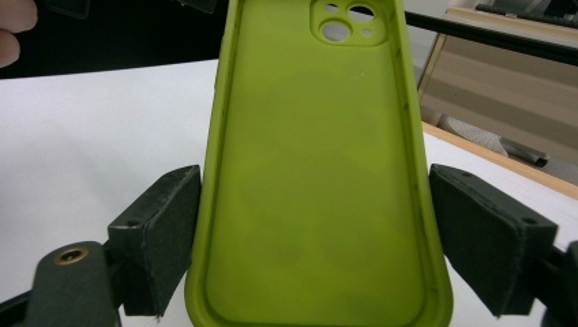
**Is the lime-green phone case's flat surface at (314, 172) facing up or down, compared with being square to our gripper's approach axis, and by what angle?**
up by 42 deg

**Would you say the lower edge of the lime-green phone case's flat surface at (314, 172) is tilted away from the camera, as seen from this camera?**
nope

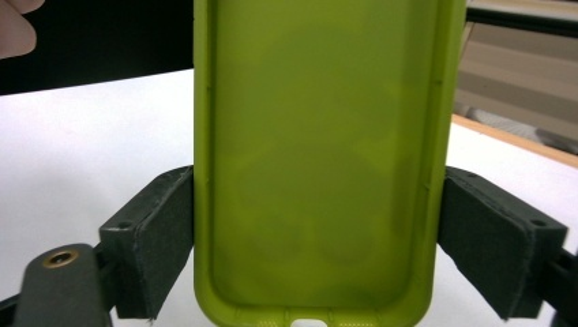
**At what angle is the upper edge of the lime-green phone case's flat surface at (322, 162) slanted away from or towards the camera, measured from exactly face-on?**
towards by 7 deg

